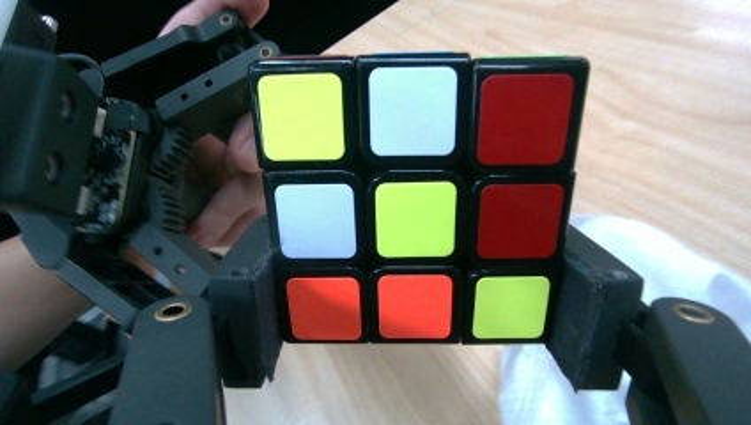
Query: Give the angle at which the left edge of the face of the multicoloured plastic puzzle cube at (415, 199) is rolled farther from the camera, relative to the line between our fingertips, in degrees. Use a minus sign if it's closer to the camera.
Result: 3
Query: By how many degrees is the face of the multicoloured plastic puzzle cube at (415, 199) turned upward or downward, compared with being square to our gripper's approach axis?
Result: down by 2 deg
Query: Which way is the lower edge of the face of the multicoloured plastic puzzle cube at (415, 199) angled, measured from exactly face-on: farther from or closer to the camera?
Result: farther
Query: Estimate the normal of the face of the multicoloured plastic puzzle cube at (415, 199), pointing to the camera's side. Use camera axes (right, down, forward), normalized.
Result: [-0.04, 0.33, -0.94]
